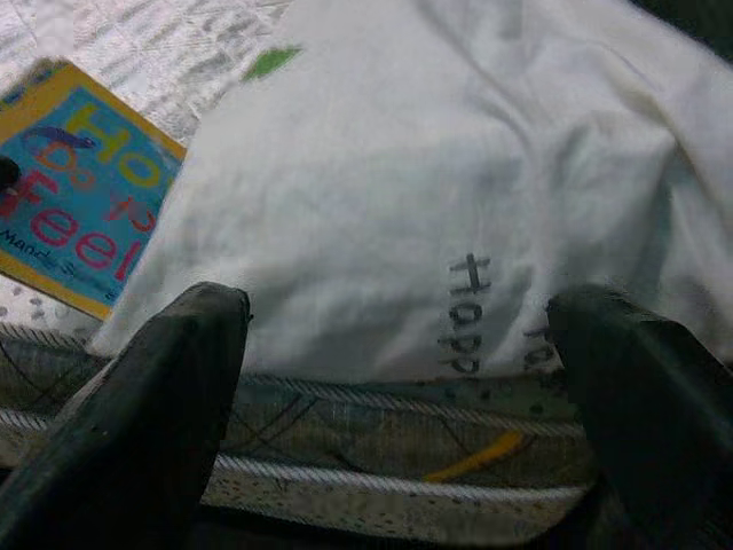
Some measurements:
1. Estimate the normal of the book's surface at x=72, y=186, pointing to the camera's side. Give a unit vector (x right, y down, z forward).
(0.64, -0.35, -0.69)
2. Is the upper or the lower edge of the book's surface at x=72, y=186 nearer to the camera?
Lower
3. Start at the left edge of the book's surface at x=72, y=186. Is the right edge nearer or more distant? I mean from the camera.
More distant
